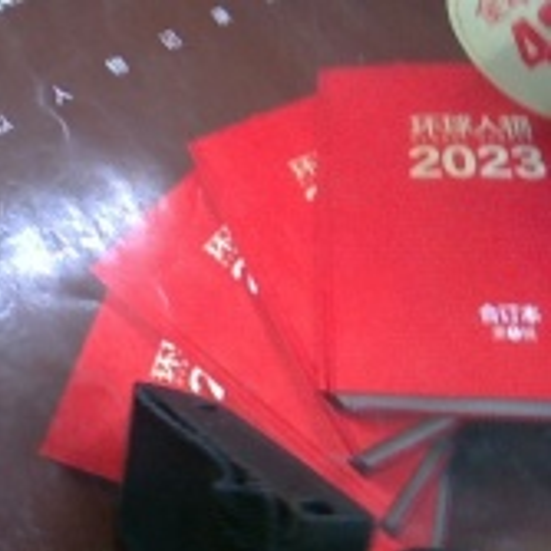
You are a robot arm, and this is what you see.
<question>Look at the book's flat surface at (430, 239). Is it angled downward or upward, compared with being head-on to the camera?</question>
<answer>up</answer>
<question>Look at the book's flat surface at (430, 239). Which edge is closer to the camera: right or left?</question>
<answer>left</answer>
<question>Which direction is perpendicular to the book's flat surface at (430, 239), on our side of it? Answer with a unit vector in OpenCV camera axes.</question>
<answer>(0.43, -0.40, -0.81)</answer>
